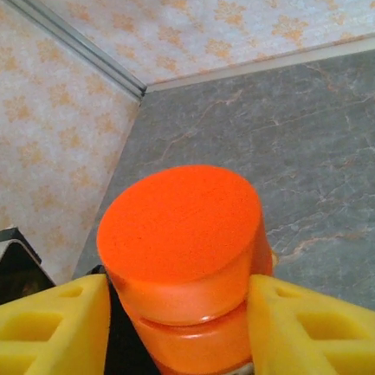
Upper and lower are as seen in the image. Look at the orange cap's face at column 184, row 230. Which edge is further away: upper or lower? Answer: the upper edge
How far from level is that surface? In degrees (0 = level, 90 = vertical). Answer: 35 deg
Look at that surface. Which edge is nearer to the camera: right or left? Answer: the right edge
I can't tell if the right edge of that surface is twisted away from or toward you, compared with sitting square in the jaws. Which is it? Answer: toward
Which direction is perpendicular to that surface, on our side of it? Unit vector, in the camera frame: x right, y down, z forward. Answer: [-0.17, -0.77, -0.62]
